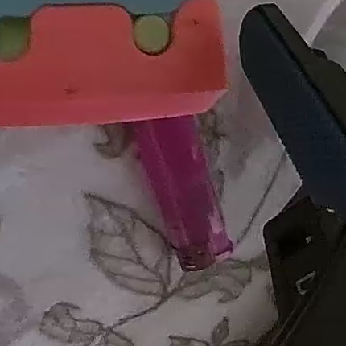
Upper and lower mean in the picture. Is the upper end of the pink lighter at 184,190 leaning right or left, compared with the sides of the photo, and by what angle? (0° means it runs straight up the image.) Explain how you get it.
Ends: upper 159,113; lower 208,267
Result: 17 deg left
